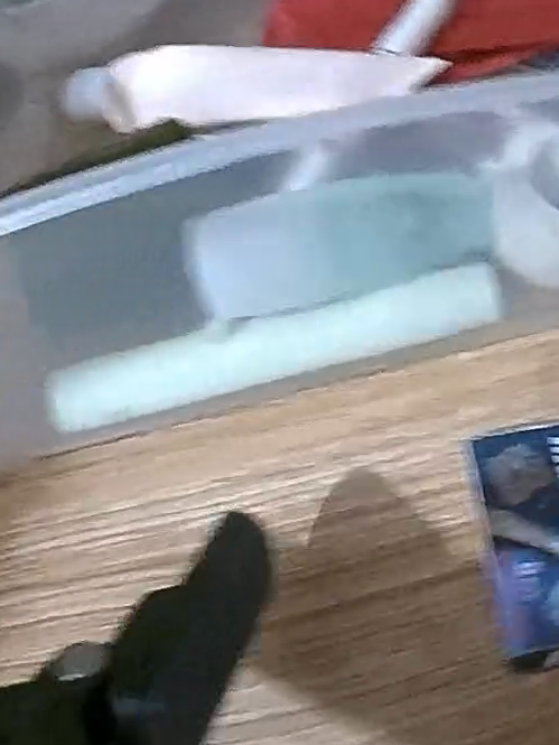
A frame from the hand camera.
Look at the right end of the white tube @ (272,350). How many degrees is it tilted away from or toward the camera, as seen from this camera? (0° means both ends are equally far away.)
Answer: 3 degrees toward.
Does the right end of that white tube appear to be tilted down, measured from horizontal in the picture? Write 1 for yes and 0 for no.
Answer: 0
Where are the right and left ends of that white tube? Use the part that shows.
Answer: (502,295) and (46,408)
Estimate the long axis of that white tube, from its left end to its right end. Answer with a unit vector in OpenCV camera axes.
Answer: [0.97, -0.24, -0.04]
